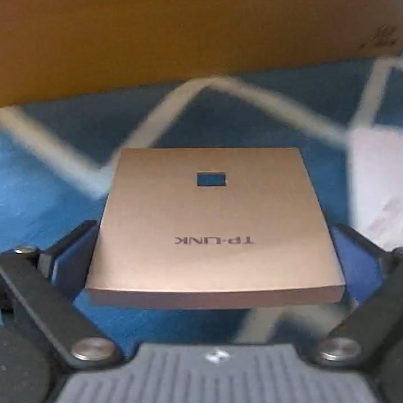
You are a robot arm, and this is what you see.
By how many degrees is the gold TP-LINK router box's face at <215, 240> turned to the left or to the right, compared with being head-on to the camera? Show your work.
Normal (right, down, forward): (-0.03, -0.71, -0.71)
Result: 1 degree to the left.
